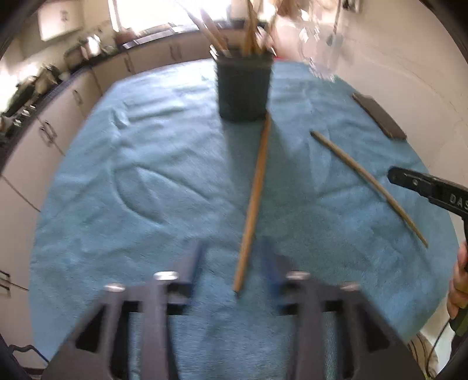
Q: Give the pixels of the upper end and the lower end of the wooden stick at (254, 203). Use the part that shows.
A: (268, 112) and (236, 293)
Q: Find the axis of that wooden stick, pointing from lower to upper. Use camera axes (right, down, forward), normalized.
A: [0.21, -0.81, 0.55]
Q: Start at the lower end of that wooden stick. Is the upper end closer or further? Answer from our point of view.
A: Further.
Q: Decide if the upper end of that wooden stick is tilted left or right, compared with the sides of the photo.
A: Right.
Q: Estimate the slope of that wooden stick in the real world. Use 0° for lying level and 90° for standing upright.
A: 0 degrees.
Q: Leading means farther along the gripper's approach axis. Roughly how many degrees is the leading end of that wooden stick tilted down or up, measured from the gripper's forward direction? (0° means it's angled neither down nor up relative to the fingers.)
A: 43 degrees up.
